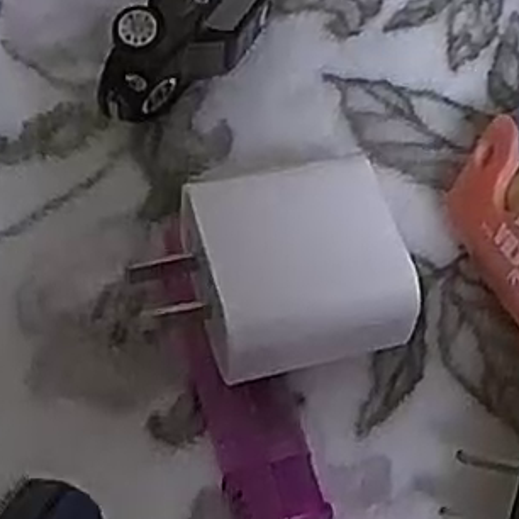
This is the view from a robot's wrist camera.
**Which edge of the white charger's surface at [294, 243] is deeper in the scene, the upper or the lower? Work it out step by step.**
Normal (right, down, forward): x=0.07, y=-0.50, z=-0.86
Result: the upper edge

